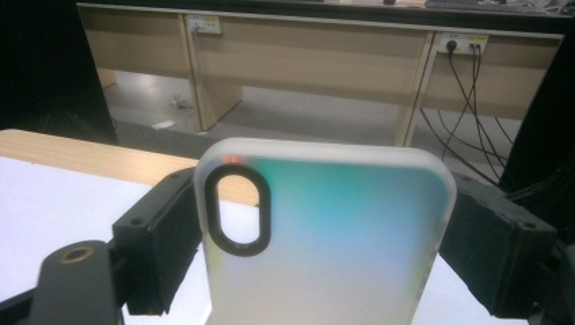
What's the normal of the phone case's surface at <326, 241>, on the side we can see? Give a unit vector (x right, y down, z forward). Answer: [-0.06, 0.45, -0.89]
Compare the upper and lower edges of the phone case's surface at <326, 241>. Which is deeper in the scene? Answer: lower
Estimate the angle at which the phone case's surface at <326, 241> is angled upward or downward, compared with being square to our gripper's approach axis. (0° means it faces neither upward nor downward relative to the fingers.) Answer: down by 9 degrees
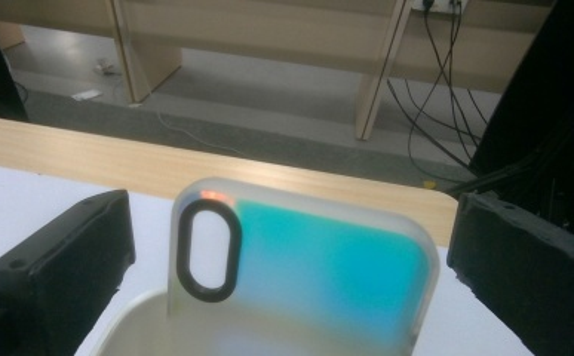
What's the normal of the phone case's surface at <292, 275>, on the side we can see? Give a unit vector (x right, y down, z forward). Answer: [-0.11, 0.30, -0.95]
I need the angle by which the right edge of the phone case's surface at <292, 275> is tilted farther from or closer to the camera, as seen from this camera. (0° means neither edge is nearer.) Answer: closer by 7 degrees
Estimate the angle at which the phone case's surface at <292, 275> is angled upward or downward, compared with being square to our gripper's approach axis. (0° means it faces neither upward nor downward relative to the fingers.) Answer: 0 degrees
